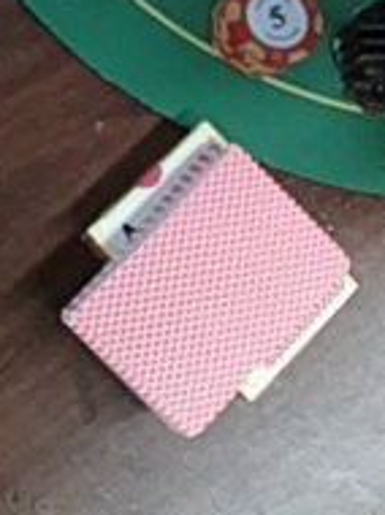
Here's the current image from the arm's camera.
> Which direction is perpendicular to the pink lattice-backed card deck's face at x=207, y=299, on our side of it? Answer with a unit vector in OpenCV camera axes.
[0.24, -0.10, -0.97]
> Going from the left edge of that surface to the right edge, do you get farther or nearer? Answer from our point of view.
Farther
